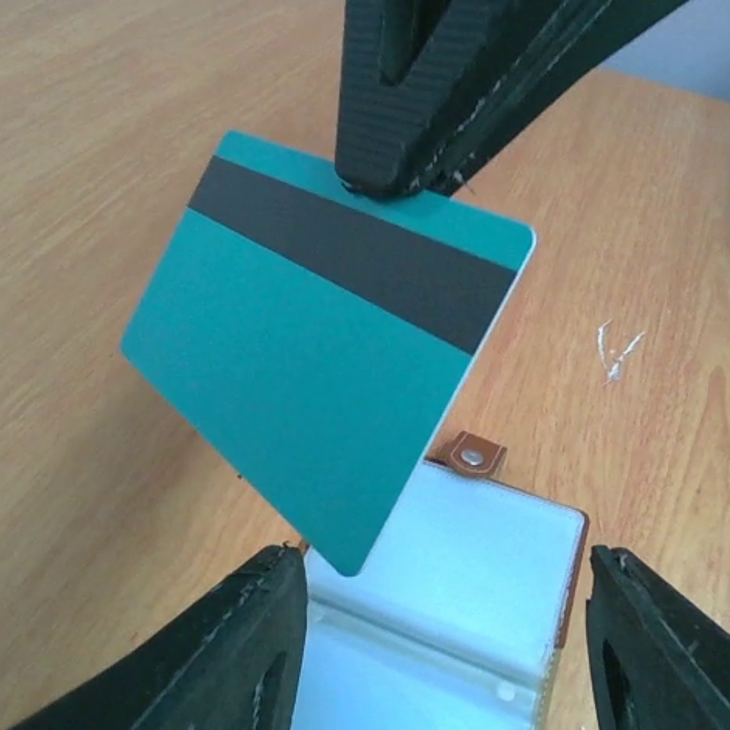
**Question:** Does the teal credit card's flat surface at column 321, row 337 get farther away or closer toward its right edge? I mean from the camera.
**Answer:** closer

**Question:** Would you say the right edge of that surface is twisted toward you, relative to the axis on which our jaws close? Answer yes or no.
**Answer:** yes

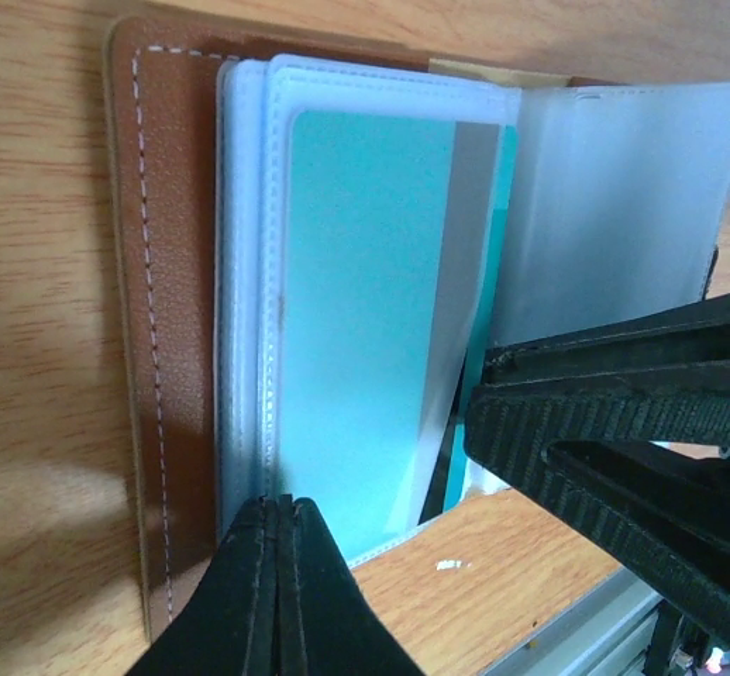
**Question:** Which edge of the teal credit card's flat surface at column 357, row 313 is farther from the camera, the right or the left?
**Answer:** right

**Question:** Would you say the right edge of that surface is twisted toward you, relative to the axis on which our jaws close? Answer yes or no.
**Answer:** no

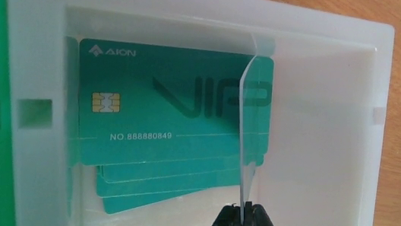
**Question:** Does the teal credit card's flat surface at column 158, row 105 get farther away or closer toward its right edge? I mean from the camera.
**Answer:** farther away

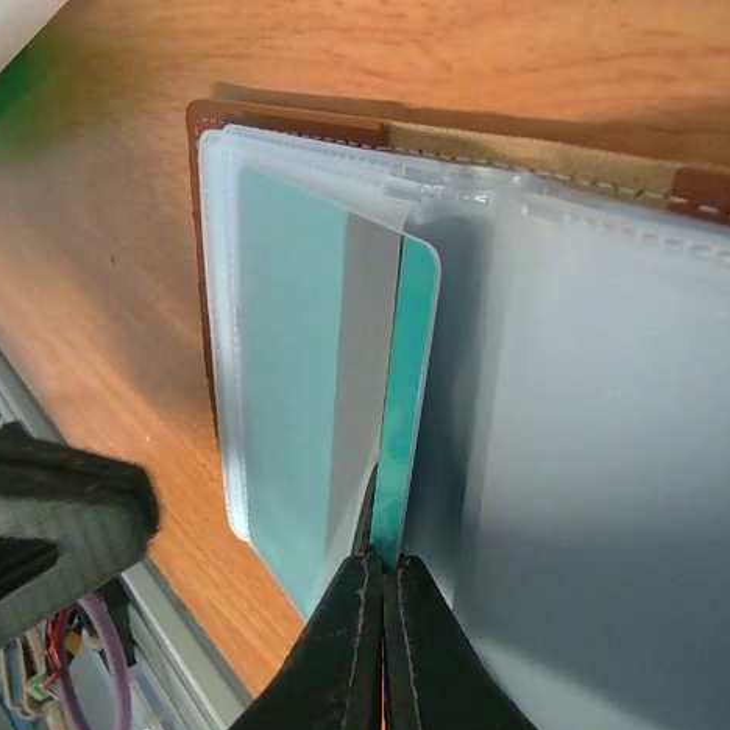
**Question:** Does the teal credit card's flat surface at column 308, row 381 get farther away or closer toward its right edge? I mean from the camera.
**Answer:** closer

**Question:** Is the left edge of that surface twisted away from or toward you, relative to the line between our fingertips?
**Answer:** away

